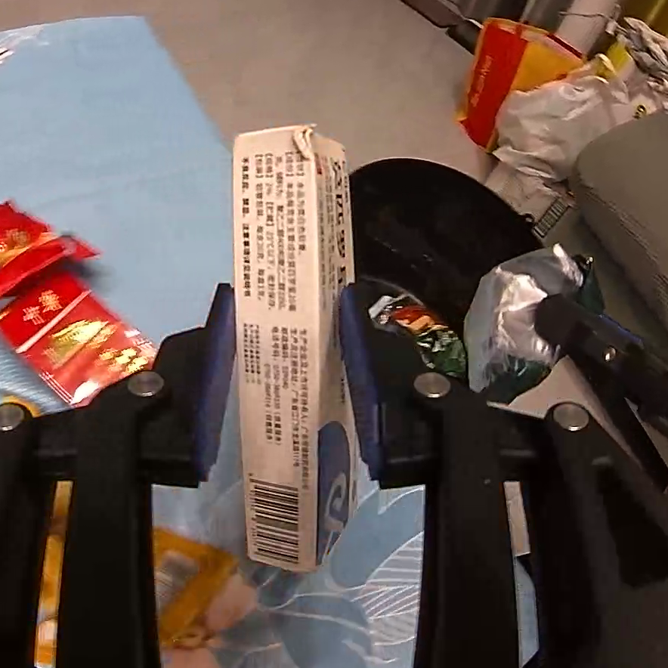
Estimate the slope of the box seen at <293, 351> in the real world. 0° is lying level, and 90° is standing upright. 36 deg
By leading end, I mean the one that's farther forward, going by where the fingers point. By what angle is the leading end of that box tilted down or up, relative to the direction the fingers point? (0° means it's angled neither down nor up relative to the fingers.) 69 deg up
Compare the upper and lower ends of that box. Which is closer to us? Upper
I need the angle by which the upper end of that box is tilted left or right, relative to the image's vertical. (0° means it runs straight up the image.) 1 deg left
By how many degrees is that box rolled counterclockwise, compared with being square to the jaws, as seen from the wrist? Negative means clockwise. 1
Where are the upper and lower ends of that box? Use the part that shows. <289, 126> and <295, 571>
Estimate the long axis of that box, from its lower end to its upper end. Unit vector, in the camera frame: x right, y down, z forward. (-0.01, -0.97, -0.23)
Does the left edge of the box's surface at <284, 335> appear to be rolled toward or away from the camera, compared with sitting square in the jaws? Away
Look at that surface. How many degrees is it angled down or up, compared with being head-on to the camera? 14 deg down
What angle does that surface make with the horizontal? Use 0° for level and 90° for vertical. 54 deg
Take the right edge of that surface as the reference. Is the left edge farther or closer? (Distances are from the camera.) Farther
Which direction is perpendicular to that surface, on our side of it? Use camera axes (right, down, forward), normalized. (-0.32, 0.22, -0.92)
